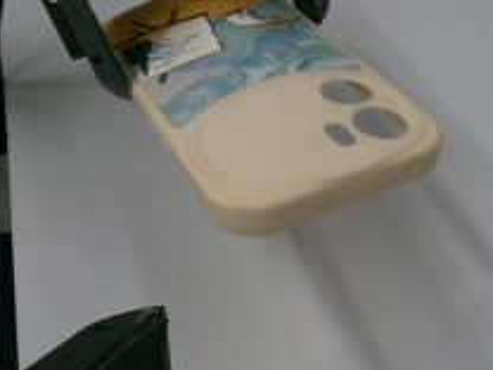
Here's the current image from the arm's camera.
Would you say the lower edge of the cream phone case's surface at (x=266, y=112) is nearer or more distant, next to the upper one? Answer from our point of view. Nearer
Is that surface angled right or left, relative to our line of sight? Left
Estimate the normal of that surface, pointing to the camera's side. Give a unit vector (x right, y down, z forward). [-0.19, -0.75, -0.63]
